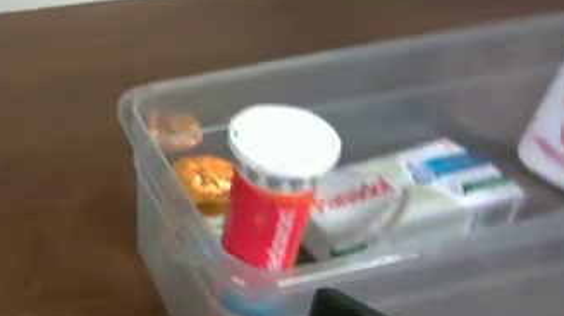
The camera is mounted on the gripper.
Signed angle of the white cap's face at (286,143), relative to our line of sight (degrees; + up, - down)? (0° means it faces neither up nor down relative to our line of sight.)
49
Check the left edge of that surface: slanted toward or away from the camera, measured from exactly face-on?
toward
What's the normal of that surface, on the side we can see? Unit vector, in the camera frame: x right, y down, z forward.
[0.21, -0.73, -0.65]
